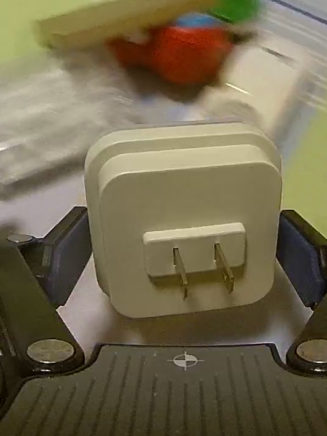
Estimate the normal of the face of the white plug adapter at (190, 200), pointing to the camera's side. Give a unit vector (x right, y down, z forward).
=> [0.07, 0.43, -0.90]
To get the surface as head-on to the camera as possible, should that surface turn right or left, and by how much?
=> Turn it 8° left.
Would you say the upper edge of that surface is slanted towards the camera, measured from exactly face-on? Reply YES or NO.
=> YES
